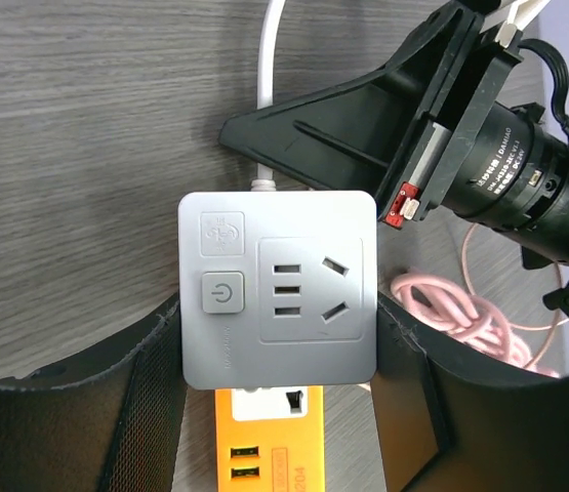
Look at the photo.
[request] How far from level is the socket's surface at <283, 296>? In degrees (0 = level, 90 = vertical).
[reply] 36°
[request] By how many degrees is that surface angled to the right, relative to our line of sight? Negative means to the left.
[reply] 2
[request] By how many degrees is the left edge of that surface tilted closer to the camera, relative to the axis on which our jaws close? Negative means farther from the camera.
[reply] 3
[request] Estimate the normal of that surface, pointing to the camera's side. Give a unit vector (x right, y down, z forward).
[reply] (0.04, 0.03, -1.00)
